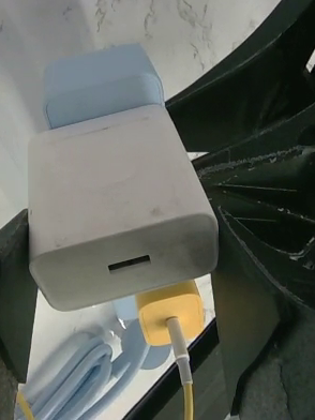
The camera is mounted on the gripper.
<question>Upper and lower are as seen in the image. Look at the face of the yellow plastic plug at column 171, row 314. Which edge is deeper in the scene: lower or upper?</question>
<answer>lower</answer>
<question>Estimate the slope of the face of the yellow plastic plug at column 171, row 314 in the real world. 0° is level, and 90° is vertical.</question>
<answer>34°</answer>
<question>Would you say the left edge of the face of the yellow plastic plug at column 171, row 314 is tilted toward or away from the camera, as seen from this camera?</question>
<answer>toward</answer>
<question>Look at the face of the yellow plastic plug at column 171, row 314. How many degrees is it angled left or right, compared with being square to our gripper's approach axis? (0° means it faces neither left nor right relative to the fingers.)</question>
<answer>right by 6°</answer>
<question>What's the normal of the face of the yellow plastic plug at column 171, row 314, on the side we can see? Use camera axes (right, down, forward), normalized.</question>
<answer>x=0.14, y=0.59, z=-0.79</answer>
